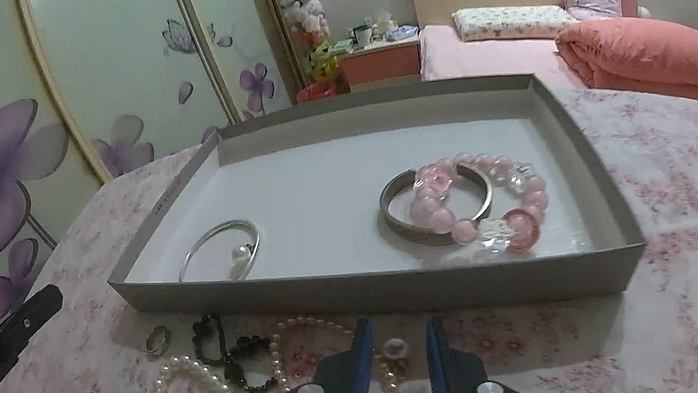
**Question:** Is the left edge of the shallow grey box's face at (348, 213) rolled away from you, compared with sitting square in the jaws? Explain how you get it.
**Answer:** Normal (right, down, forward): [-0.29, -0.76, -0.58]
Line between the fingertips: [0.99, -0.01, -0.14]
Result: yes

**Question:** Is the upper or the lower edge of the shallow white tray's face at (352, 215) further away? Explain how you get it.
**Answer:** Normal (right, down, forward): [-0.29, -0.76, -0.58]
Result: upper

